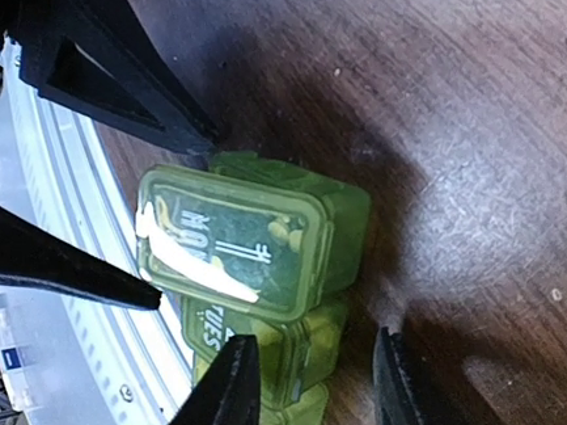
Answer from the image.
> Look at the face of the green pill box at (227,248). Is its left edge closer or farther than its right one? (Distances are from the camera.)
Farther.
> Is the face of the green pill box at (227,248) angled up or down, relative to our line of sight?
Down.
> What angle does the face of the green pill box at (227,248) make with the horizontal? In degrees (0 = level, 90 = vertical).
27 degrees.
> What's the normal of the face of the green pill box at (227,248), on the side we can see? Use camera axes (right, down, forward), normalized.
x=-0.27, y=0.22, z=-0.94
